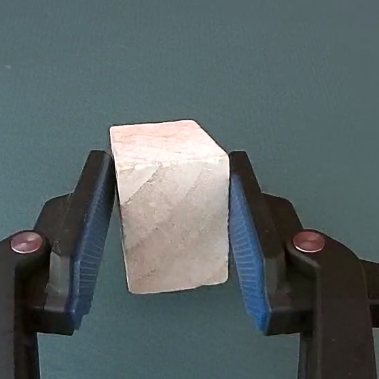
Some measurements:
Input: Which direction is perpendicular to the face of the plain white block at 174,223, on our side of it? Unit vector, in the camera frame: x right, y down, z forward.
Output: x=0.21, y=0.36, z=-0.91
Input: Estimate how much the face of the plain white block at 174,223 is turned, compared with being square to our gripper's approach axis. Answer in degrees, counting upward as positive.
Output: 13
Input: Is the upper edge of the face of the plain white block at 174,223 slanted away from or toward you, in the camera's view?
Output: toward
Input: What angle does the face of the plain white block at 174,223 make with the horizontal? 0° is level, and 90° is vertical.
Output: 49°
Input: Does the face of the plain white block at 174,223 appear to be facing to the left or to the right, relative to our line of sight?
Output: right
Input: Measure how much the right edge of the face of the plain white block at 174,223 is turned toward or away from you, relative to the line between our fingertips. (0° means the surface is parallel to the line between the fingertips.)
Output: away by 9°
